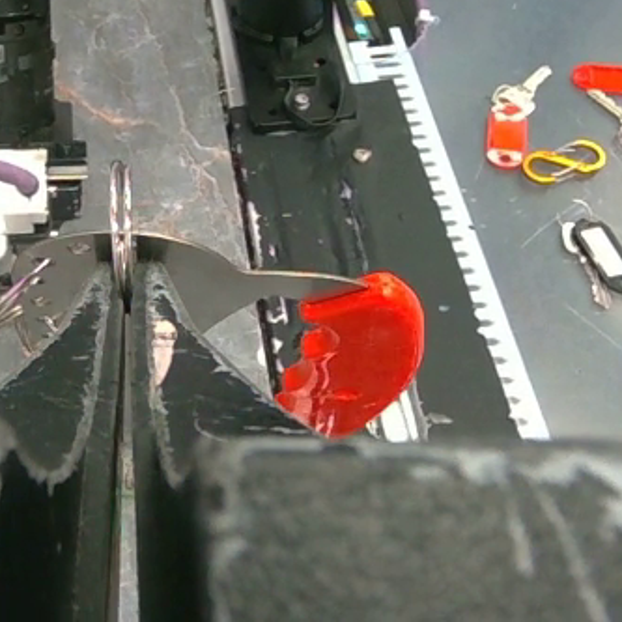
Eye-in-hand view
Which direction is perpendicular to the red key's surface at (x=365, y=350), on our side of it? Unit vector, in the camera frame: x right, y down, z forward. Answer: (0.09, 0.86, -0.50)
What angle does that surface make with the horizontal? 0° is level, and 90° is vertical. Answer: 86°
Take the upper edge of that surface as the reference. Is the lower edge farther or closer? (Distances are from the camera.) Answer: Farther
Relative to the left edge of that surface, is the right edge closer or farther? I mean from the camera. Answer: Farther
